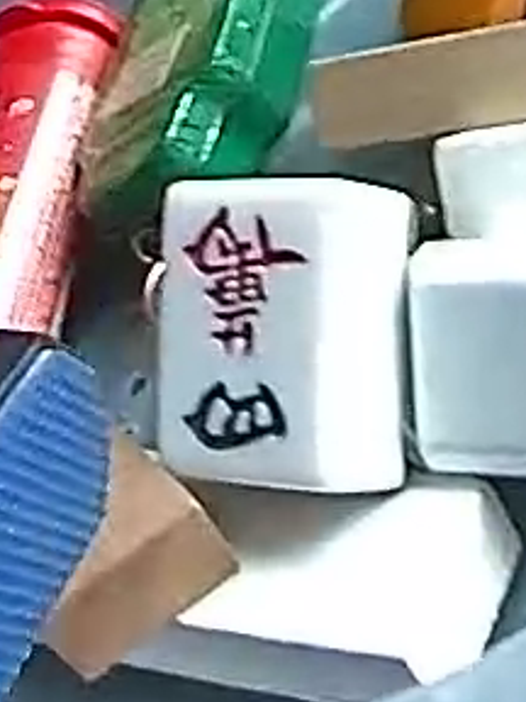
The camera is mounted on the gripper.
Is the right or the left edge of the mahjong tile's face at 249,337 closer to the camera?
right
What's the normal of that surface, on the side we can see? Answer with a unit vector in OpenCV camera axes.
(-0.61, -0.01, -0.79)
